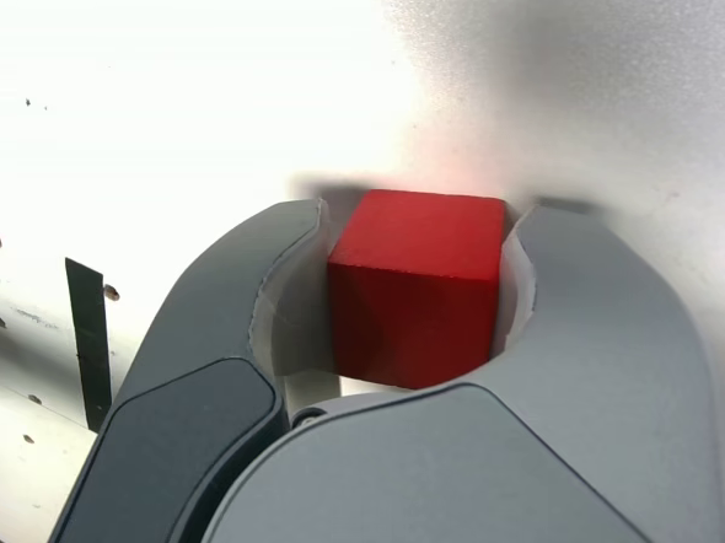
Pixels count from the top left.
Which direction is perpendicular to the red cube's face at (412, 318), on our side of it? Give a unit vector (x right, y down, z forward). (-0.24, 0.49, -0.84)
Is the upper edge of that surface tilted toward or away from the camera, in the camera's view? toward the camera
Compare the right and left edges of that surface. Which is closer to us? the right edge
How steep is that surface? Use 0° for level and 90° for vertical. 6°
